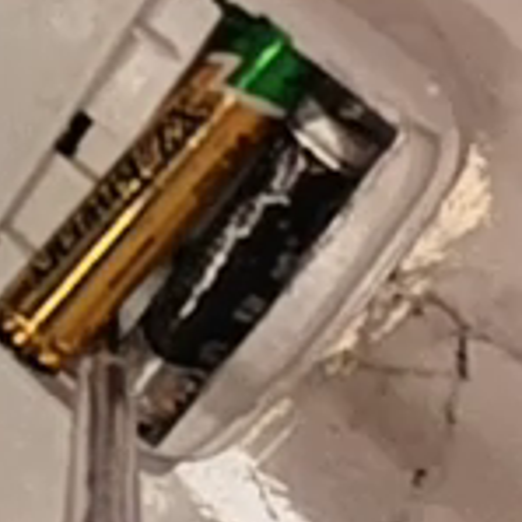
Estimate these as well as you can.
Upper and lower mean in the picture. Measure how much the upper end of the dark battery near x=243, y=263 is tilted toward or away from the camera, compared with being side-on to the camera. 14° toward
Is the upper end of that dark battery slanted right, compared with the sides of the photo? yes
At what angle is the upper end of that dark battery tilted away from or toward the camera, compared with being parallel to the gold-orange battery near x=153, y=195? 1° away
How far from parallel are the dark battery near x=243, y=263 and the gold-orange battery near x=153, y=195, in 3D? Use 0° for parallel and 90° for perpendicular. 4°
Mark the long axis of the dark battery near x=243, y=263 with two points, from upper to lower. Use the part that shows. x=361, y=103 and x=123, y=421
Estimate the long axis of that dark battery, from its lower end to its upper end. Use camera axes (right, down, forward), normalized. (0.59, -0.78, -0.22)
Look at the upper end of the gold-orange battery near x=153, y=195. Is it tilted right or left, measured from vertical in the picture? right
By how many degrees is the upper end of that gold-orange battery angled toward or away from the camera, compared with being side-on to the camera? 15° toward
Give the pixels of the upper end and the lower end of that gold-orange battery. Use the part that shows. x=286, y=35 and x=19, y=354
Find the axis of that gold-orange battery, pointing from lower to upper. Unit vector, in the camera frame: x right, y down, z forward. (0.64, -0.73, -0.23)
